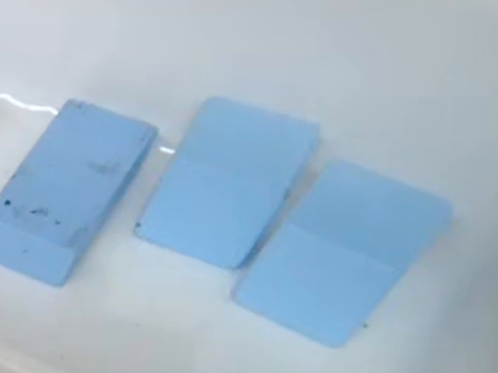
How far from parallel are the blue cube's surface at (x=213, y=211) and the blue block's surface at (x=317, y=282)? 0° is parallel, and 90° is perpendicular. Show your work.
Normal (right, down, forward): x=-0.26, y=0.51, z=-0.82
Other normal: x=-0.33, y=0.49, z=-0.81
Result: 4°
